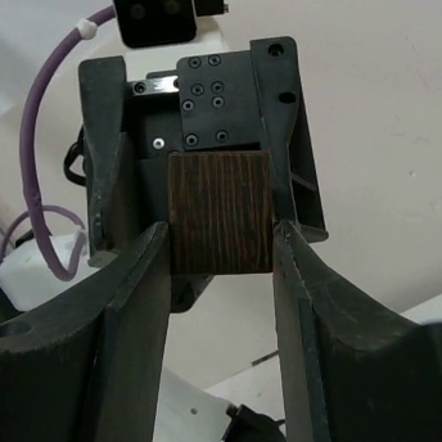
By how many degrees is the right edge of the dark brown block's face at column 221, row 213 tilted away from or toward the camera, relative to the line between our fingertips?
0 degrees
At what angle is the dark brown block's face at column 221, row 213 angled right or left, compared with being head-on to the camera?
2 degrees left
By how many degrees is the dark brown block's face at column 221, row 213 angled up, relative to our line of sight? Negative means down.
0
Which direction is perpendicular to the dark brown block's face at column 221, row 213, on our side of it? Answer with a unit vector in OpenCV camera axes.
x=-0.04, y=0.01, z=-1.00
